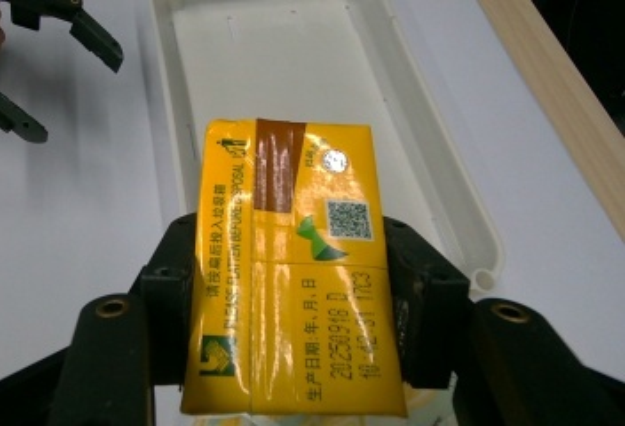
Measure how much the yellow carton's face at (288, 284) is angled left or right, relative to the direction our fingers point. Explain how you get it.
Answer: Normal (right, down, forward): (0.19, -0.36, -0.91)
Fingers: (-0.16, -0.31, 0.94)
Result: 2 degrees right
